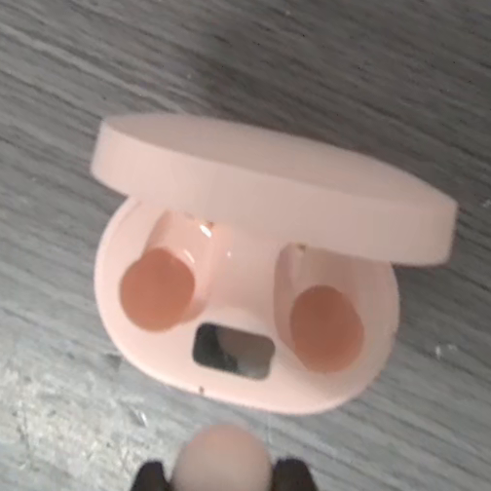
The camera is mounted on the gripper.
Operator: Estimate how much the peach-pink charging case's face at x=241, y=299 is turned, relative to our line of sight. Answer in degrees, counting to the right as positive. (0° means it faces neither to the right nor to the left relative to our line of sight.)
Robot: -9
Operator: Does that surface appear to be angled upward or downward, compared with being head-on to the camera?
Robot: down
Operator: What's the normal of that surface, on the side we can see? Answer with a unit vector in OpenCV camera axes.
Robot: x=-0.13, y=0.32, z=-0.94
